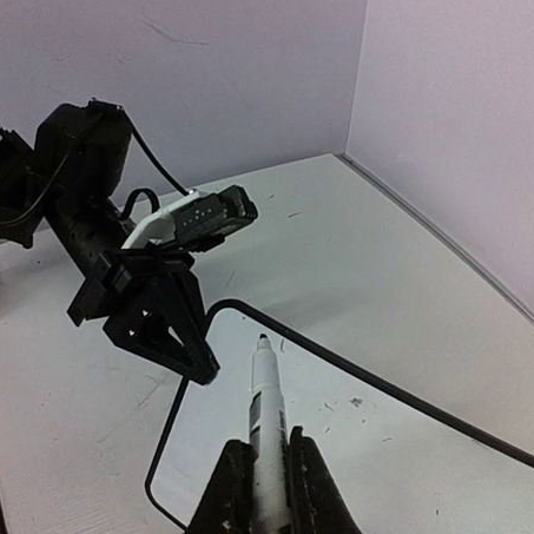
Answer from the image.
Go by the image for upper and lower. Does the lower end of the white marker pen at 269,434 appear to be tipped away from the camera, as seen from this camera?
no
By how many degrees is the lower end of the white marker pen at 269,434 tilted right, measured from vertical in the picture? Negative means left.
1
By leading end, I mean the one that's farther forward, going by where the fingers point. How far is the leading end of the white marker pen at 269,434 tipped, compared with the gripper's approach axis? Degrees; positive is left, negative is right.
0
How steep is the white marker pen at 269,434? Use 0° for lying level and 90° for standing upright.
23°
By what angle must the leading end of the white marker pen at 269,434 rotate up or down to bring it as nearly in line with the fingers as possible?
turn it 7° up
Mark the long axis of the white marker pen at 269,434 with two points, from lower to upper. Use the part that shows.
271,533 and 267,335
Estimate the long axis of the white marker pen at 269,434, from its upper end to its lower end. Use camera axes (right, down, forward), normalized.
[0.01, 0.36, -0.93]
